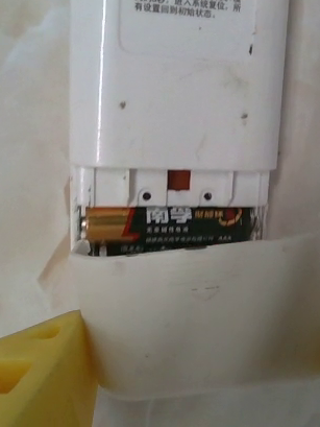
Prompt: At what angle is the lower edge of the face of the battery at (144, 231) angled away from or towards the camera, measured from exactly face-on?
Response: Away from the camera by 25 degrees.

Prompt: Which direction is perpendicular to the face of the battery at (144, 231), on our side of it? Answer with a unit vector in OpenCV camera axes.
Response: (0.08, 0.38, -0.92)

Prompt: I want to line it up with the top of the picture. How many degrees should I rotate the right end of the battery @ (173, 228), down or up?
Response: Turn it down by 3 degrees.

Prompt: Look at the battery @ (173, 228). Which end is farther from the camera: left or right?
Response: The right end.

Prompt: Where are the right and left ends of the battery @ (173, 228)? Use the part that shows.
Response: (259, 224) and (84, 233)

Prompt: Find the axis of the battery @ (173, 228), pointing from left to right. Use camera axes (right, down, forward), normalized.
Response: (0.99, -0.03, 0.11)

